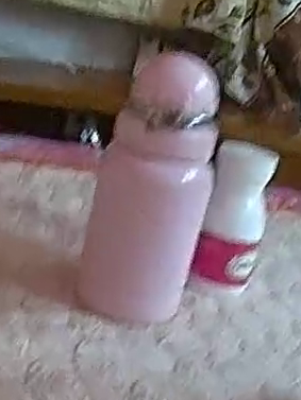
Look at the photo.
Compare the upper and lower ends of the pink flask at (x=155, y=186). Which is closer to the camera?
Upper.

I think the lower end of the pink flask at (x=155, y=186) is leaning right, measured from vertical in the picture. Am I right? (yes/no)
No.

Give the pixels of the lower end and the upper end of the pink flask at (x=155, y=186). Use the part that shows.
(x=126, y=321) and (x=183, y=53)

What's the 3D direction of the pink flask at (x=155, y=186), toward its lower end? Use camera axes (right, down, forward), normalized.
(-0.20, 0.95, 0.25)

